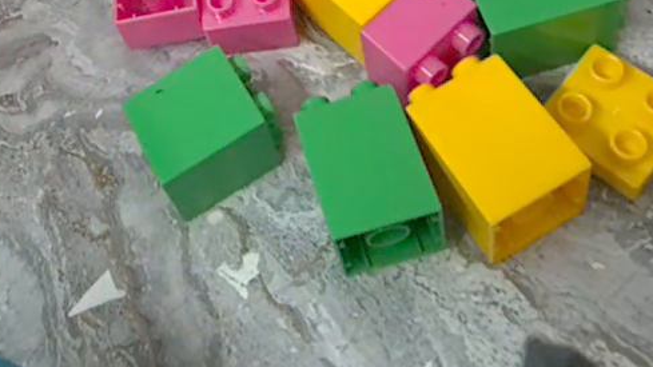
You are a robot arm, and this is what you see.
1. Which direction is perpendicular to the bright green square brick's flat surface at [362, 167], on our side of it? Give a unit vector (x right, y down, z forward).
x=-0.13, y=-0.38, z=-0.92
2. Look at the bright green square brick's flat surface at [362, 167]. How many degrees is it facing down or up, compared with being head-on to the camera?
23° up
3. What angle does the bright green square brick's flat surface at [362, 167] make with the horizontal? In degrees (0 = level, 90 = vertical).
1°
